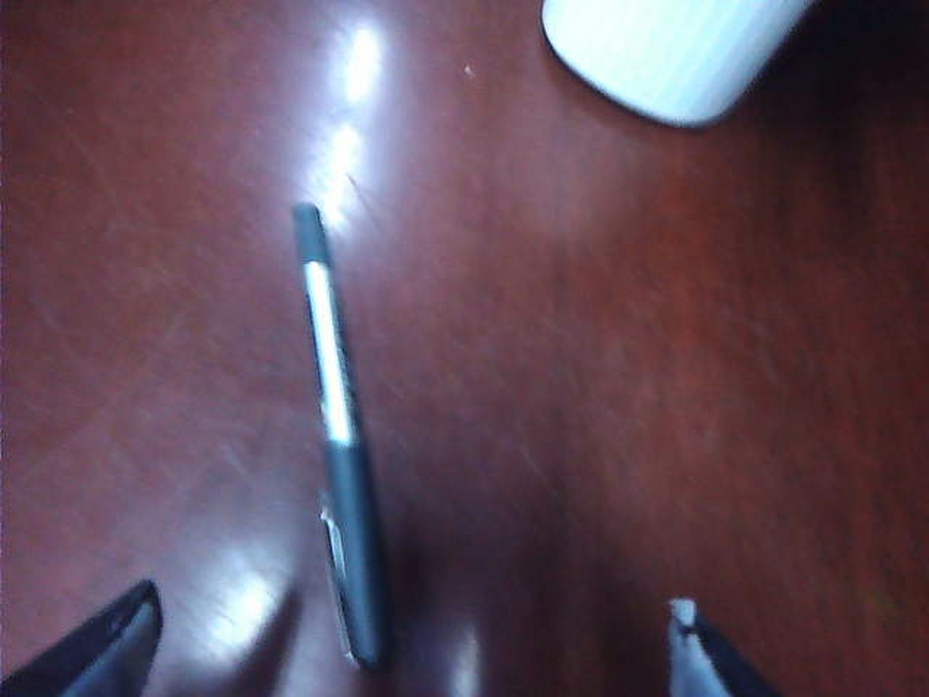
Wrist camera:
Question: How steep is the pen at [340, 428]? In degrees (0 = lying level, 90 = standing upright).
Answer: 1°.

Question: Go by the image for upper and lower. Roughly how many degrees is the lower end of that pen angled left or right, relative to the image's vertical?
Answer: Right by 8°.

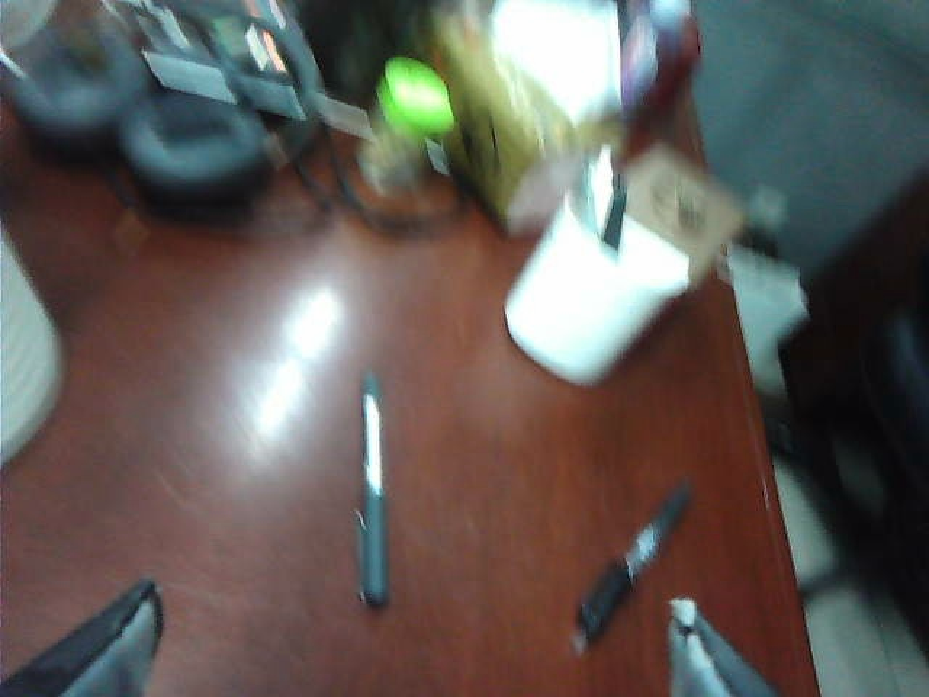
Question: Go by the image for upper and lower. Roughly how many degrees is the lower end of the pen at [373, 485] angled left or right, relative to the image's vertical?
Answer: Right by 1°.

